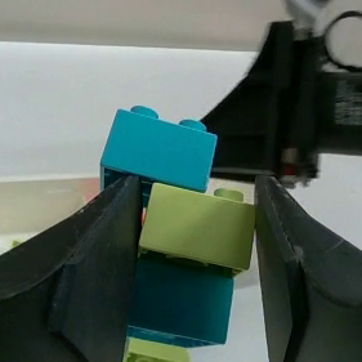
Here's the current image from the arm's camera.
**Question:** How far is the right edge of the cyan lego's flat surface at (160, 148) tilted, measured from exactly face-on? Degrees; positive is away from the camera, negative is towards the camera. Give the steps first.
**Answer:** Normal (right, down, forward): (0.22, -0.30, -0.93)
Result: 11

